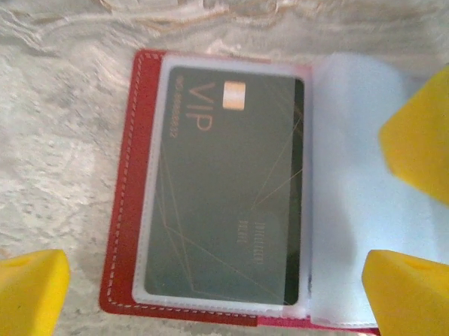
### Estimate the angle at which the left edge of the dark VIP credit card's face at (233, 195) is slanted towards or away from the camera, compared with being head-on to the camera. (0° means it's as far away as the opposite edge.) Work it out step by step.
Normal (right, down, forward): (0.08, -0.16, -0.98)
Result: 6 degrees towards the camera

